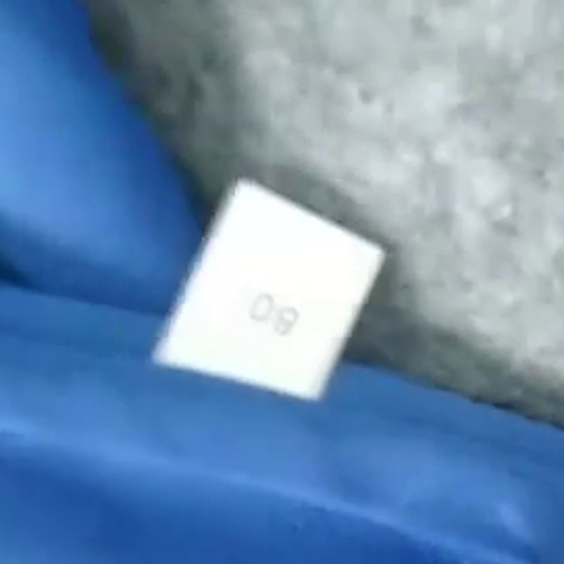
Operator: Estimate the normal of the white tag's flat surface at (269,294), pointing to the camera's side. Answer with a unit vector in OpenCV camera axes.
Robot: [-0.05, 0.20, -0.98]
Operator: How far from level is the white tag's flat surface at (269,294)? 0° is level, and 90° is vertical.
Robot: 28°
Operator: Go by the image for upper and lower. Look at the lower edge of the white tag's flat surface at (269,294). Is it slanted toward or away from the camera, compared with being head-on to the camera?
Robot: away
